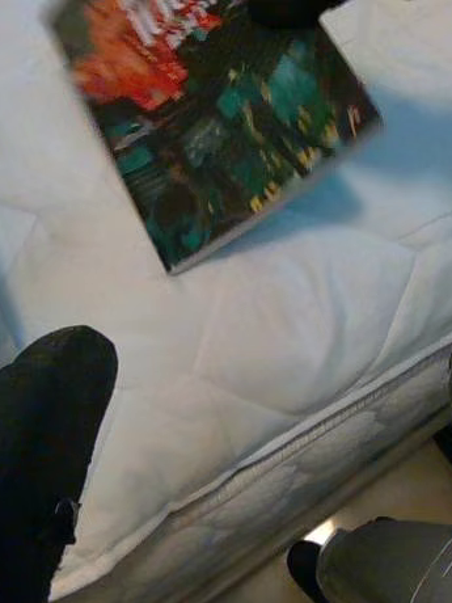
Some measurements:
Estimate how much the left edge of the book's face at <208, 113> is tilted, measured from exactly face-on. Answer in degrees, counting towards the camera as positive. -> -33
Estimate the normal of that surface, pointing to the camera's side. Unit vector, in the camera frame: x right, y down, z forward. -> (-0.52, 0.13, -0.84)
